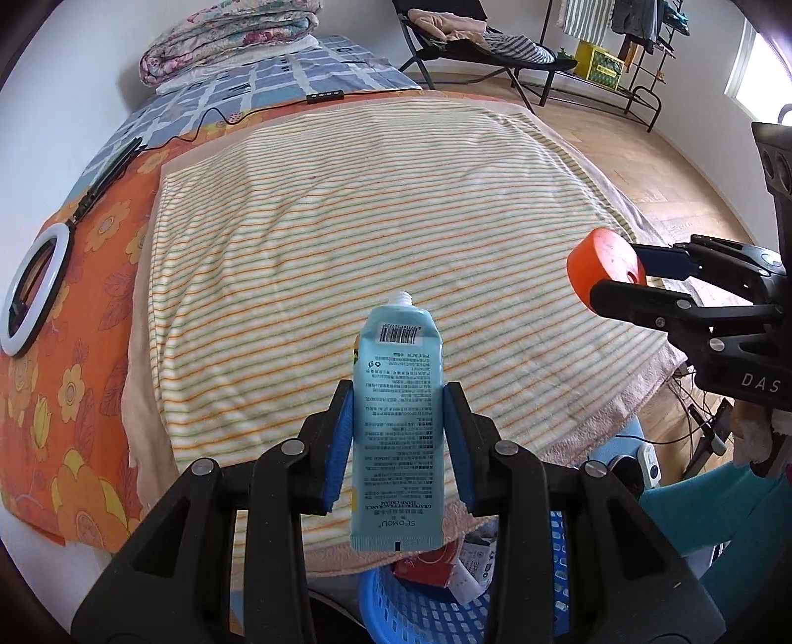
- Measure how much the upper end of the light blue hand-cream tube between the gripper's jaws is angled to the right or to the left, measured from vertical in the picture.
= 1 degree to the right
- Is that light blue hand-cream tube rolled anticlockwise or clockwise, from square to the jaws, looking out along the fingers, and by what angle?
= 1 degree clockwise
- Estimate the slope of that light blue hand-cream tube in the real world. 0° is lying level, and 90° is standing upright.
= 9 degrees
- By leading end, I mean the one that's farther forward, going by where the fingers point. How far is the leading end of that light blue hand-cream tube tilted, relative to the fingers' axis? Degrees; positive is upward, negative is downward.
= 55
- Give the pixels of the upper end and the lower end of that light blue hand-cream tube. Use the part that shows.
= (400, 291) and (394, 553)
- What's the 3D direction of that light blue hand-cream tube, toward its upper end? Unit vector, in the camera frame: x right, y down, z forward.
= [0.02, -0.95, 0.31]
